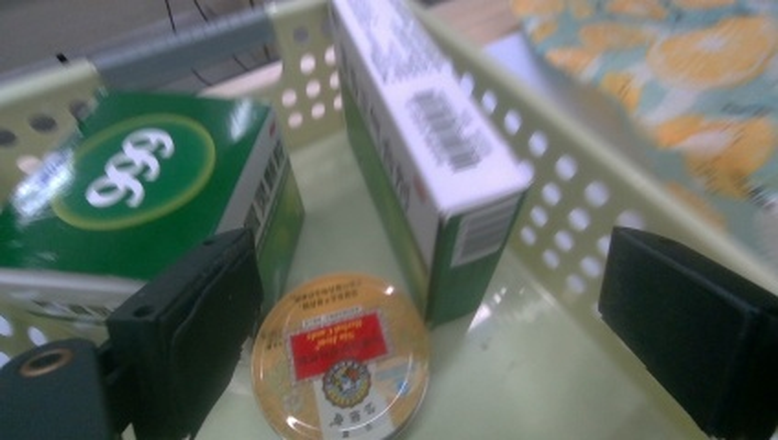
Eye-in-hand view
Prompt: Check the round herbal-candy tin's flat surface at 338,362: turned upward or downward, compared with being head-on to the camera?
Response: up

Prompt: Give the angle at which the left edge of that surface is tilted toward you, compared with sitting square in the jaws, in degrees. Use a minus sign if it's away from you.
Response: 0

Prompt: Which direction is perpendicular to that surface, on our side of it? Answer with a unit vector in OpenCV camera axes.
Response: x=0.00, y=-0.54, z=-0.84

